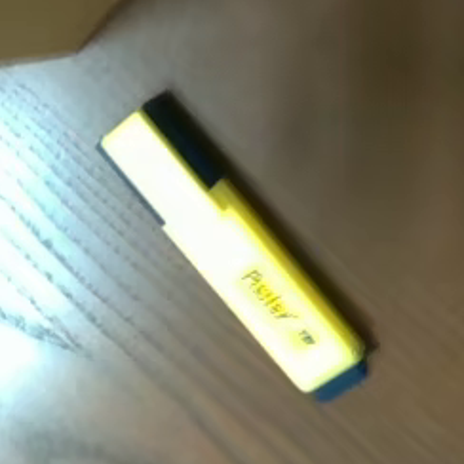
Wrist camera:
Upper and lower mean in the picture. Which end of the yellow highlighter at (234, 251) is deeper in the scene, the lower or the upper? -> lower
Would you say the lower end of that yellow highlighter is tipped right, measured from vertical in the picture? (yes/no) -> yes
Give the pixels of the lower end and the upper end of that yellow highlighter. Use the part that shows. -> (345, 393) and (129, 117)
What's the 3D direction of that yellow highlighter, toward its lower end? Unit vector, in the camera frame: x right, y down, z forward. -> x=0.60, y=0.77, z=0.21
